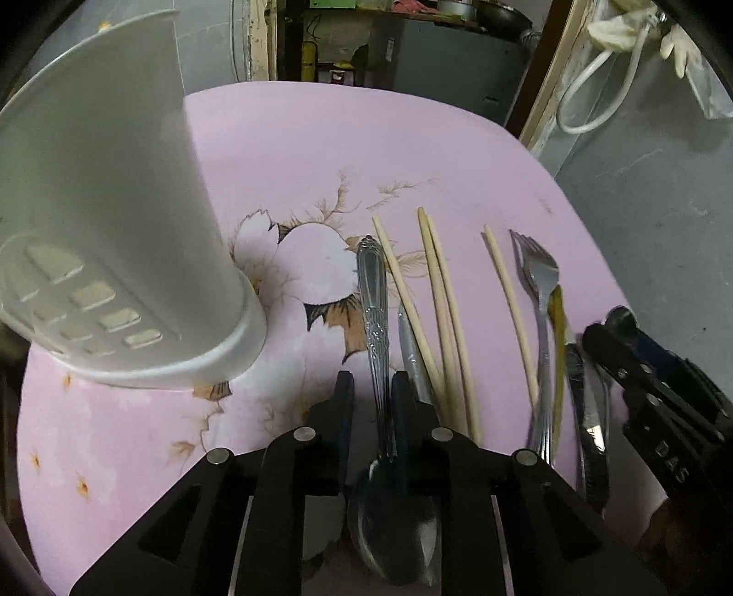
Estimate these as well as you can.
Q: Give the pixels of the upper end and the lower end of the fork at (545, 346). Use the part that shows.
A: (531, 226) and (537, 466)
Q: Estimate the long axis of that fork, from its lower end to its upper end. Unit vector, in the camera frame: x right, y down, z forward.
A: (0.20, -0.88, 0.44)
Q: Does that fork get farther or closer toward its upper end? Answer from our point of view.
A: farther
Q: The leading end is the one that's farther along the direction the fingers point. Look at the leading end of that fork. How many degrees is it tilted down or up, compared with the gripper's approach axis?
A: up by 51°
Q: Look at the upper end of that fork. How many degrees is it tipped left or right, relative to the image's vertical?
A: left by 1°
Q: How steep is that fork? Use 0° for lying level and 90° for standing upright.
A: 4°
